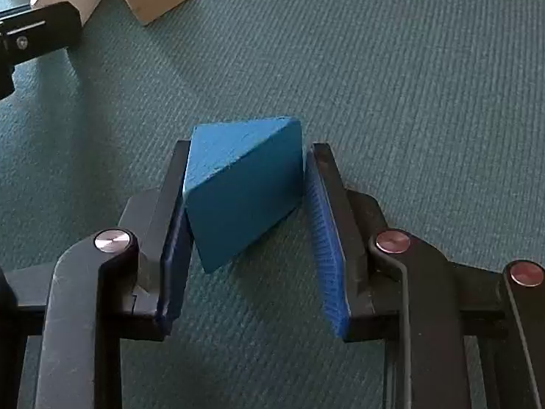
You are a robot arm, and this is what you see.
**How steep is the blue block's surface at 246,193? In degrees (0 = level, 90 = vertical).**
77°.

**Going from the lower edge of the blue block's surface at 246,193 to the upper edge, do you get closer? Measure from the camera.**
Yes.

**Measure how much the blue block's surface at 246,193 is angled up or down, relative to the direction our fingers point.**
Down by 1°.

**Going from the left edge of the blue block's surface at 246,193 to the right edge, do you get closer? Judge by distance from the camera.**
No.

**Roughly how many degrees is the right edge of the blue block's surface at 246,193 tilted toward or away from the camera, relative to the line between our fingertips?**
Away by 43°.

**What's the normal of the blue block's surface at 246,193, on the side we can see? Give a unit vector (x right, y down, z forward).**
[0.71, 0.43, -0.55]

